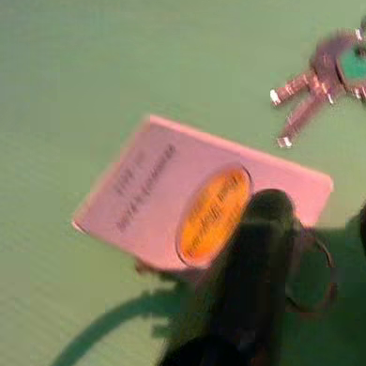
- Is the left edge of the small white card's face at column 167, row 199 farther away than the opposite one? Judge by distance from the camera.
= yes
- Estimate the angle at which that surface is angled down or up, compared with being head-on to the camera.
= 27 degrees up
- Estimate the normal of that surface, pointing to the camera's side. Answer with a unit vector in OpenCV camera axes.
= x=-0.46, y=-0.43, z=-0.78
